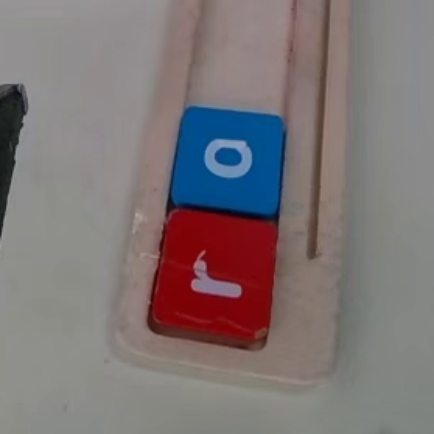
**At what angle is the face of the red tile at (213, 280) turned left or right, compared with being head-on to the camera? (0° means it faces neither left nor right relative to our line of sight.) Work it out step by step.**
Normal (right, down, forward): x=0.01, y=-0.22, z=-0.97
Result: 0°

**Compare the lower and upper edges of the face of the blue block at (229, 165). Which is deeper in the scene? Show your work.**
Normal (right, down, forward): x=-0.01, y=-0.22, z=-0.97
Result: the upper edge

